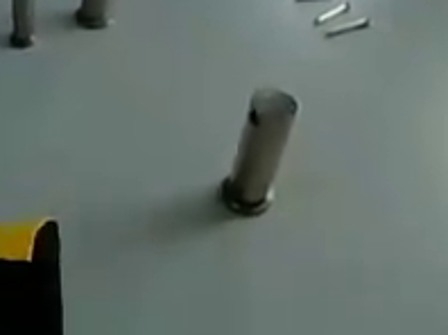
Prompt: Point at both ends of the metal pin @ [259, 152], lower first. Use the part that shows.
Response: [240, 214] and [278, 90]

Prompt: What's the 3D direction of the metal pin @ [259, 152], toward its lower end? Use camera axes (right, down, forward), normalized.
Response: (-0.16, 0.65, 0.75)

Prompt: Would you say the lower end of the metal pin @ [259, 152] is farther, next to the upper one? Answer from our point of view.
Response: Yes

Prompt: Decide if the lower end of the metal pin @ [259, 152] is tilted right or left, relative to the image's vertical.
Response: Left

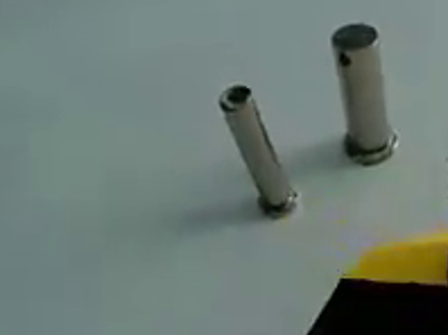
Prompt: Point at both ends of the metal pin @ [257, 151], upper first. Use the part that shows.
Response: [230, 87] and [287, 213]

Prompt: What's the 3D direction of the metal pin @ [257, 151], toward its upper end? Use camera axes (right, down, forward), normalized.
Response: (-0.35, -0.64, -0.68)

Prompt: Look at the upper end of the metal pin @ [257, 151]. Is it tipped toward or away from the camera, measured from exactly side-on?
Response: Toward

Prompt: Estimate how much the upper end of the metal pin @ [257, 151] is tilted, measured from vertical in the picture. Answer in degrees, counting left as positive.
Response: 24

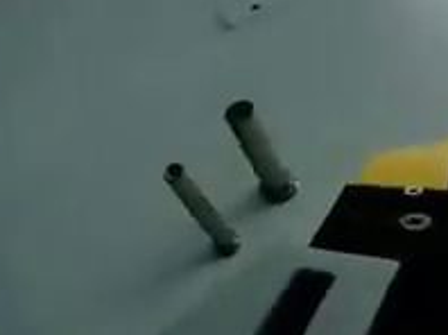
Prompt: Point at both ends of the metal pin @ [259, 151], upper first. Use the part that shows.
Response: [233, 103] and [287, 199]

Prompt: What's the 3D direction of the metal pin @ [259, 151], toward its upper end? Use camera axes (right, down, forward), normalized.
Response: (-0.41, -0.65, -0.64)

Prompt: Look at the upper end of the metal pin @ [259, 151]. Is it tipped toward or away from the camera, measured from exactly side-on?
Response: Toward

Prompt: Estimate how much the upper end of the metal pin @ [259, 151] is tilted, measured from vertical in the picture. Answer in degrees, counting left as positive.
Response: 29

